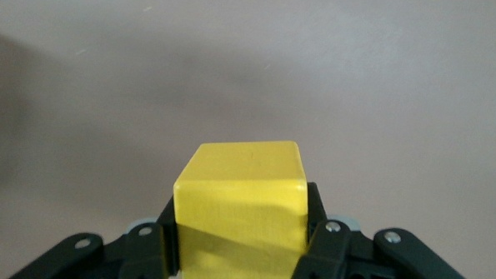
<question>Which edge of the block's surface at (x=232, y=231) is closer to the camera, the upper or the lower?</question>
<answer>upper</answer>
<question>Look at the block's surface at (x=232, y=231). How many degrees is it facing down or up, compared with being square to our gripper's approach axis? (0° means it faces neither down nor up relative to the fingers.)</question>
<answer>2° down</answer>
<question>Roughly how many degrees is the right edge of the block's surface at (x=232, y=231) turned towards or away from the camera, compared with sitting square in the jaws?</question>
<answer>0°</answer>
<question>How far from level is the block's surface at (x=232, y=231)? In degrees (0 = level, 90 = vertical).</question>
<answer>5°</answer>
